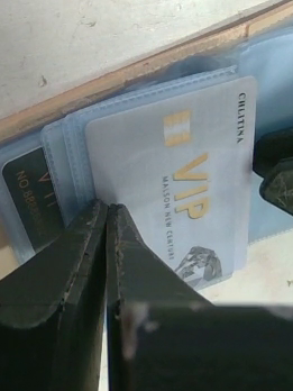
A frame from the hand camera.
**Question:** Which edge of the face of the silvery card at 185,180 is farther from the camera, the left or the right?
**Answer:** right

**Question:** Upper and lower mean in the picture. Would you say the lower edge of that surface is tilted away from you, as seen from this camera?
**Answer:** yes

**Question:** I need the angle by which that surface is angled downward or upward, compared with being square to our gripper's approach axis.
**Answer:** 19 degrees up

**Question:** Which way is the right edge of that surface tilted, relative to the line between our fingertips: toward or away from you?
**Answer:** away

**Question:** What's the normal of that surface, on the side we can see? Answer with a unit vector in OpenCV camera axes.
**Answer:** x=0.41, y=0.55, z=-0.73

